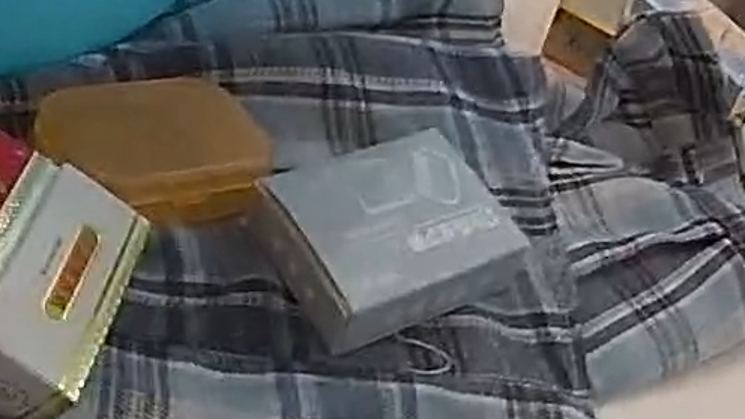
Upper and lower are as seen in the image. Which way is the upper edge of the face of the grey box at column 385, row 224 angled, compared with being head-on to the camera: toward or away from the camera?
away

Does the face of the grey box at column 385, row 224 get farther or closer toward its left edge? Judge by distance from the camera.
closer

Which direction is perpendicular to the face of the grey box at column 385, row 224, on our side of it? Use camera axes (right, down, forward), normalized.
(0.29, -0.67, -0.69)

